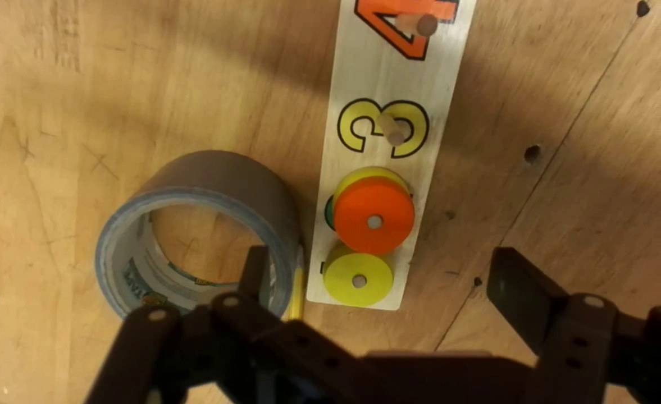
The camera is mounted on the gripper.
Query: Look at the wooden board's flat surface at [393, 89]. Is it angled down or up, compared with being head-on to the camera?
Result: Down.
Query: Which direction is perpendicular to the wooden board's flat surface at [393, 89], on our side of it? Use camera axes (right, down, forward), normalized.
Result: [0.00, 0.40, -0.92]
